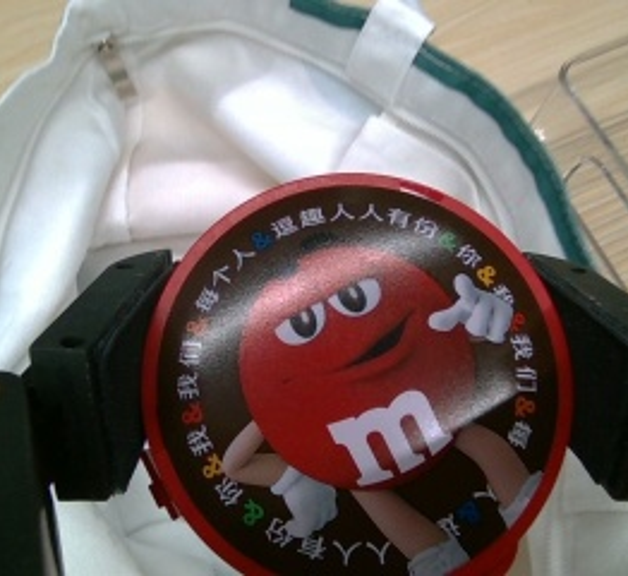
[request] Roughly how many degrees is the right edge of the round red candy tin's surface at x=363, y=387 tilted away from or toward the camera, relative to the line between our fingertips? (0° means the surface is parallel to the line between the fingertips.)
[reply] 0 degrees.
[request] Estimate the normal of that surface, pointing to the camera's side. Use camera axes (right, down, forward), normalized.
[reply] [0.01, -0.17, -0.99]
